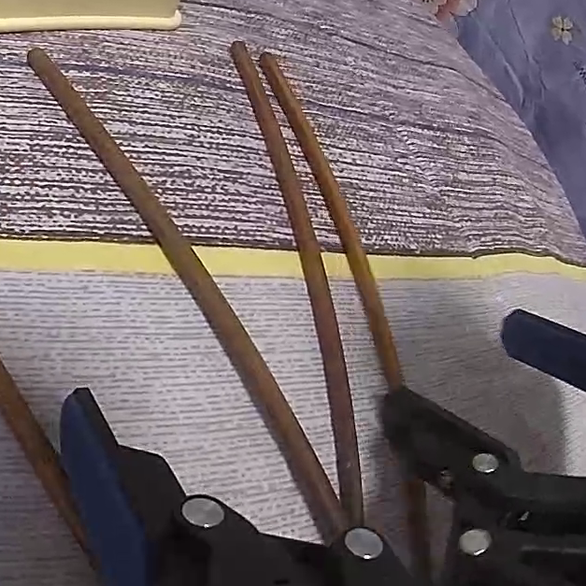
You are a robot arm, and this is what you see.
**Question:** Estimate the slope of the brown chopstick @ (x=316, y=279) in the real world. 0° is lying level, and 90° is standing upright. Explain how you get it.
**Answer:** Ends: lower (x=352, y=526); upper (x=235, y=42)
Axis, upper to lower (right, down, forward): x=0.20, y=0.84, z=-0.50
Up: x=0.52, y=-0.53, z=-0.66
Result: 1°

